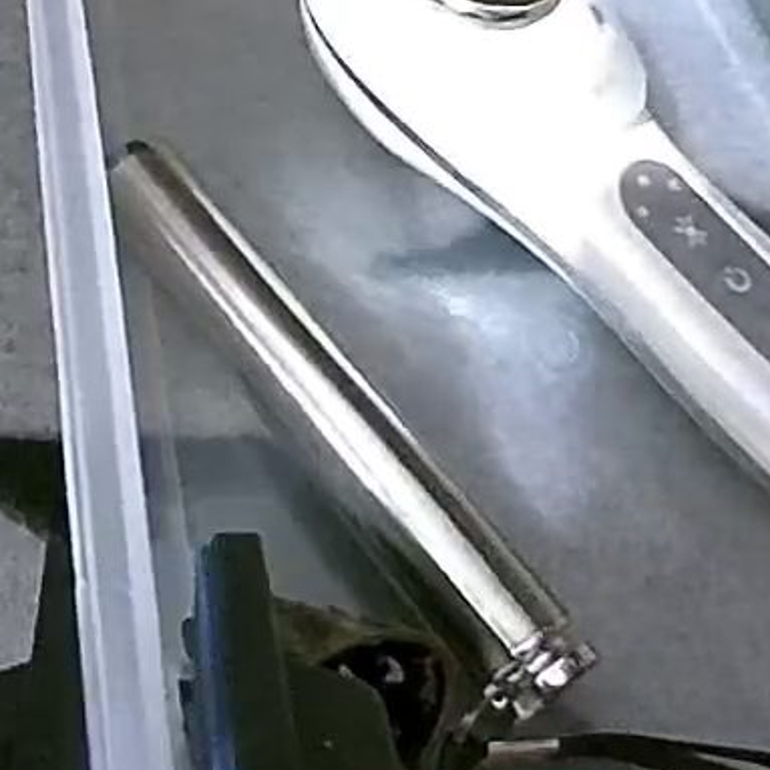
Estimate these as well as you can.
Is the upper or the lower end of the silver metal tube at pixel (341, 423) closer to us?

Lower

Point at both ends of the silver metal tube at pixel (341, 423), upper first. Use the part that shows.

(113, 159) and (567, 687)

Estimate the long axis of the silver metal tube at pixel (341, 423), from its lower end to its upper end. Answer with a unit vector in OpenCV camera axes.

x=-0.64, y=-0.71, z=0.29

